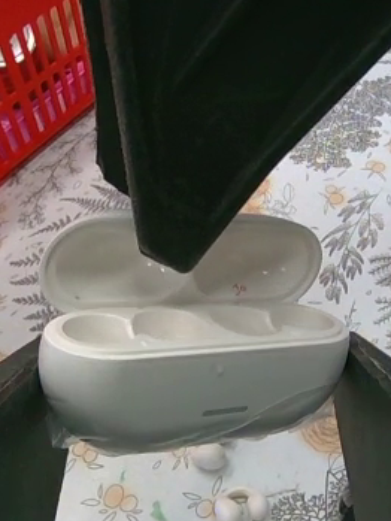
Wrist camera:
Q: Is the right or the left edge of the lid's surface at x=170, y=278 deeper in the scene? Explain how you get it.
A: Normal (right, down, forward): x=0.33, y=0.17, z=-0.93
Result: right
